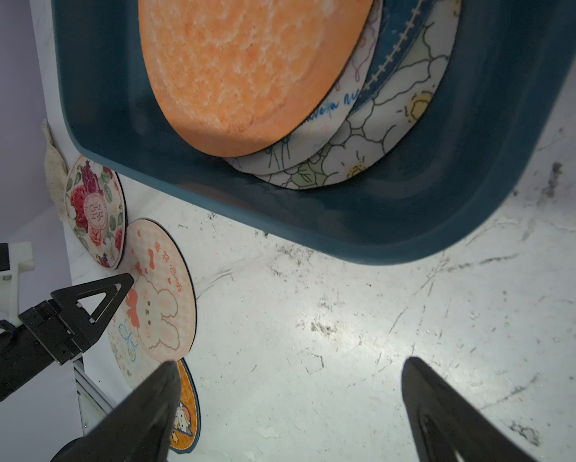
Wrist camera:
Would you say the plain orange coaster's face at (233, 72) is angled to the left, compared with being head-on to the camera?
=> yes
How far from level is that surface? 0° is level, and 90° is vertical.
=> 2°
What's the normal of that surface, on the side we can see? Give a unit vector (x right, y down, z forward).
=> (-0.55, 0.20, -0.81)
